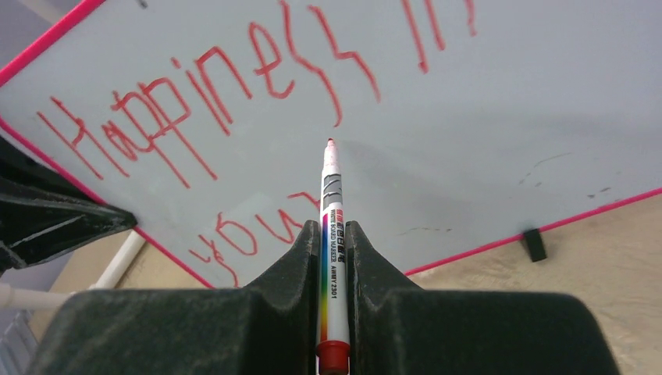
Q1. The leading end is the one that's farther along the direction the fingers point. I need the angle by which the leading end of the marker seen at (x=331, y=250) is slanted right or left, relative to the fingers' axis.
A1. left by 1°

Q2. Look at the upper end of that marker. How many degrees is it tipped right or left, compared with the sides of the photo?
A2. left by 1°

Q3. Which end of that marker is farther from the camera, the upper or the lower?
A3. upper

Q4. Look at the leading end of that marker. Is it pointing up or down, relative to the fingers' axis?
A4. down

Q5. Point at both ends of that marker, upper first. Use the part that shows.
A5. (x=330, y=138) and (x=333, y=374)

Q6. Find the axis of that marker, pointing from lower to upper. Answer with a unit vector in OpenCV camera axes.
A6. x=-0.01, y=-0.51, z=0.86

